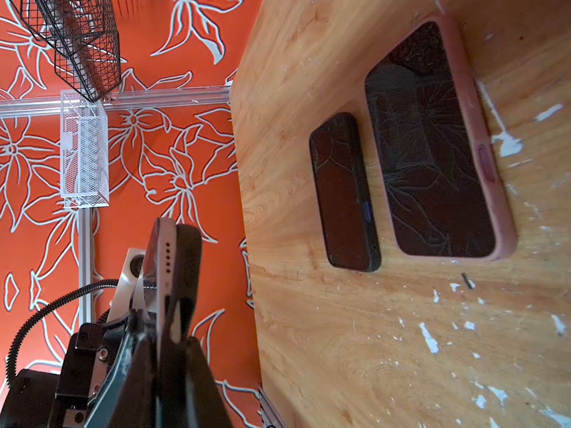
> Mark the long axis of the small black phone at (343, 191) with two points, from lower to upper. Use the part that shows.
(354, 271) and (332, 114)
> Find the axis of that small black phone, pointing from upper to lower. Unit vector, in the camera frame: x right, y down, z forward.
(0.10, 0.99, -0.01)
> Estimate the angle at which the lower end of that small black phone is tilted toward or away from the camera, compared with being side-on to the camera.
4 degrees toward
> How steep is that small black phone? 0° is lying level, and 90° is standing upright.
1 degree
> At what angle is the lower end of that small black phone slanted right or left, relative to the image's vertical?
8 degrees right
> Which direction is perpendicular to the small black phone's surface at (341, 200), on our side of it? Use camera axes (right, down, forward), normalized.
(-0.91, 0.09, -0.41)
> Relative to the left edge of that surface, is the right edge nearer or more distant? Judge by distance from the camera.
nearer
